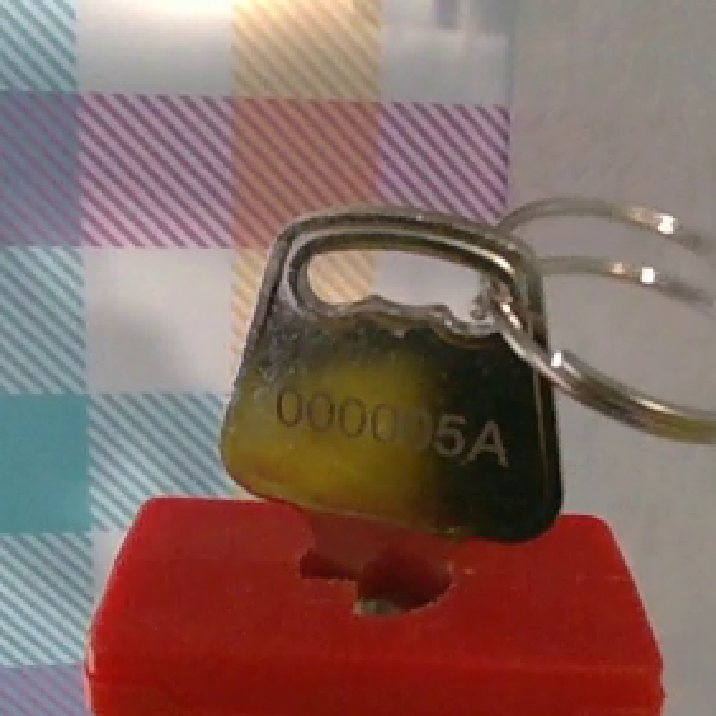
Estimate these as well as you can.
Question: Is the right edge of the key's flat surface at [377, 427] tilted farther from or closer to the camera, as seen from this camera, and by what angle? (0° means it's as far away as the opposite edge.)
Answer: 0 deg

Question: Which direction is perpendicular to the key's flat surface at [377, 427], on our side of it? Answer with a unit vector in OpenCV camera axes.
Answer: [-0.01, -0.06, -1.00]

